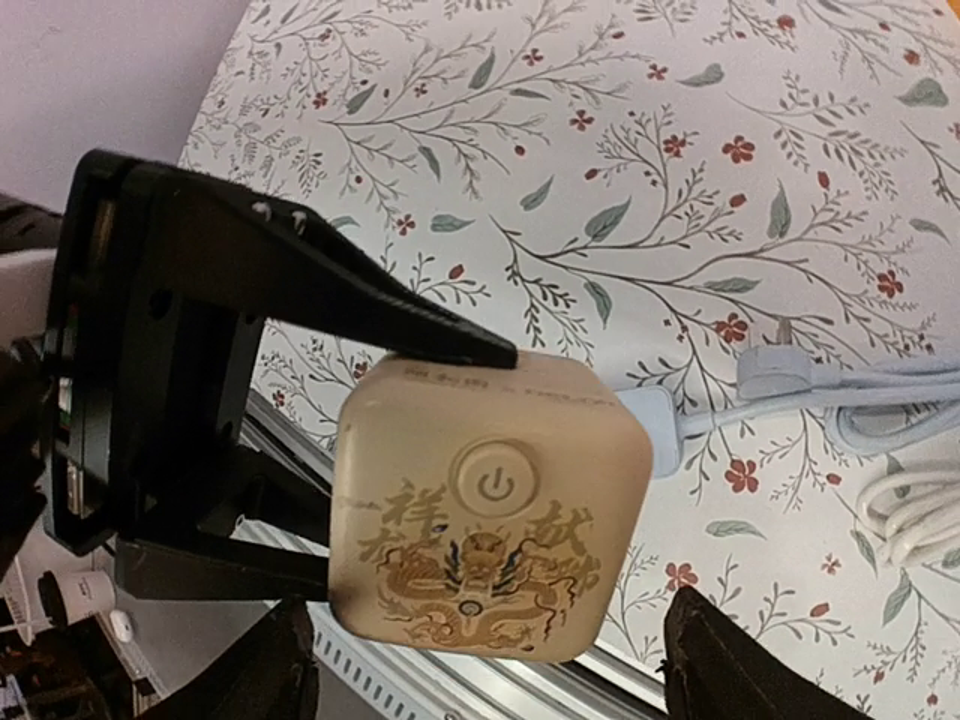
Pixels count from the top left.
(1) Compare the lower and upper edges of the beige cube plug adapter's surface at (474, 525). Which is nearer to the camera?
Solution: upper
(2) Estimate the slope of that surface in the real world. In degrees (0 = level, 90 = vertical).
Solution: 31 degrees
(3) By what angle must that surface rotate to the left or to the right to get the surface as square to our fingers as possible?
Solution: 0 degrees
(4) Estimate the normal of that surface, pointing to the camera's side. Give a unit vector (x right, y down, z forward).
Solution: (-0.01, 0.19, -0.98)
